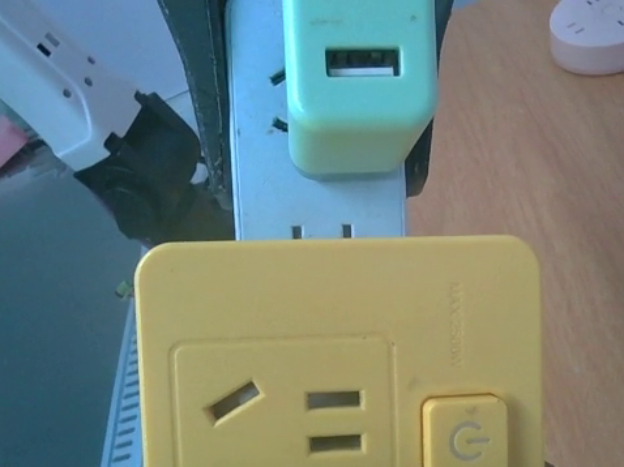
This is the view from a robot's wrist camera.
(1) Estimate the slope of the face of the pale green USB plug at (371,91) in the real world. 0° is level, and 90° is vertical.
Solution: 48°
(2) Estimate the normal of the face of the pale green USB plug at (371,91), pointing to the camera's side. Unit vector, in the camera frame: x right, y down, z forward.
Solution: x=-0.01, y=0.00, z=-1.00
